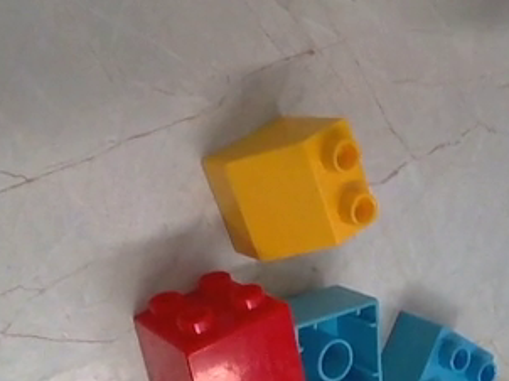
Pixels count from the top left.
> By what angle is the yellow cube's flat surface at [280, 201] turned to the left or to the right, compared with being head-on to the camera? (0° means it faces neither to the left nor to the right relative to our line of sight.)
11 degrees to the left
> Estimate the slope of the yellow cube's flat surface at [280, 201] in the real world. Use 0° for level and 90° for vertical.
49 degrees
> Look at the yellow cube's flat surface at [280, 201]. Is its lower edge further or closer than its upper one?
further
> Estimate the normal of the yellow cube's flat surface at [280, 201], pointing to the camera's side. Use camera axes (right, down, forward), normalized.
[-0.21, 0.39, -0.89]
